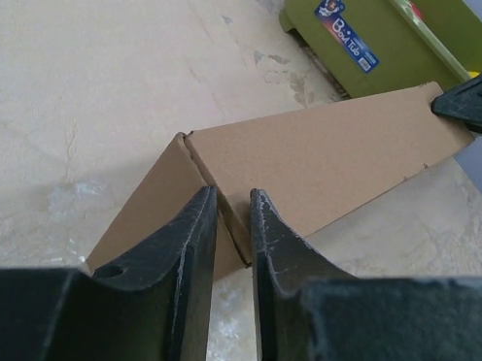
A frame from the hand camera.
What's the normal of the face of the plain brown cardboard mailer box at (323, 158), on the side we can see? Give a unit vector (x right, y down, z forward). (0.49, -0.45, -0.75)
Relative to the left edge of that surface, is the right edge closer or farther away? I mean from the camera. Farther away
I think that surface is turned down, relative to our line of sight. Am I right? No
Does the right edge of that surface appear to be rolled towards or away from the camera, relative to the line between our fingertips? Away from the camera
